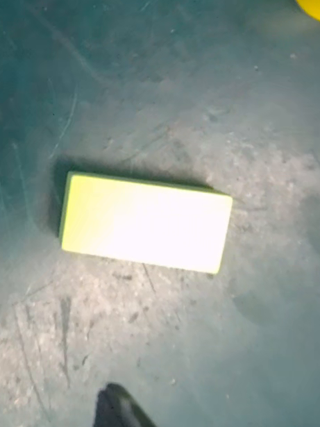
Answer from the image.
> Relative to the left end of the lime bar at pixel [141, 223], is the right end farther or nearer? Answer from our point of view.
farther
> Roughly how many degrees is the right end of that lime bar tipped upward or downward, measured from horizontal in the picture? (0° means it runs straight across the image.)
9° downward
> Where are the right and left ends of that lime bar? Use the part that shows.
[229, 237] and [63, 211]
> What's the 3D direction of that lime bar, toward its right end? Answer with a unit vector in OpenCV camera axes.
x=0.95, y=0.11, z=0.29
